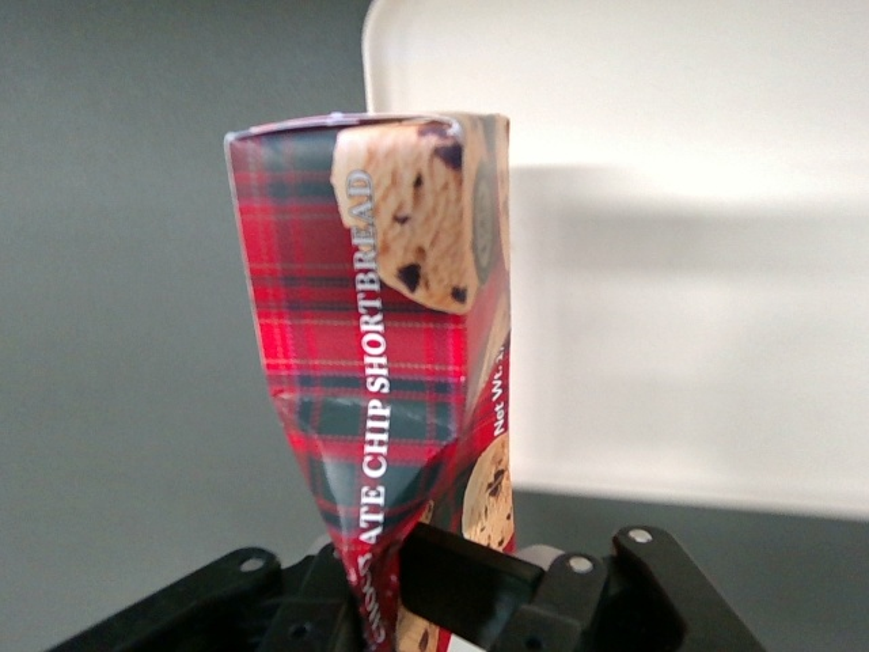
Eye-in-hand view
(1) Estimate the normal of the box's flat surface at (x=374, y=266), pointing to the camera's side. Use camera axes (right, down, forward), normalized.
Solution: [-0.24, 0.34, -0.91]
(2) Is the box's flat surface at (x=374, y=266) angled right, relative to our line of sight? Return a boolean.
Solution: False
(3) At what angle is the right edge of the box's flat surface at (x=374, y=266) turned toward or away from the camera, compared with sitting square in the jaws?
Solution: Toward the camera by 14 deg.
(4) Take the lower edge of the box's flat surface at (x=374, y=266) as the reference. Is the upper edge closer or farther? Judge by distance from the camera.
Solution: Closer.
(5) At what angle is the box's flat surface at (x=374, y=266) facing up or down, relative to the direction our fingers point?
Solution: Down by 11 deg.
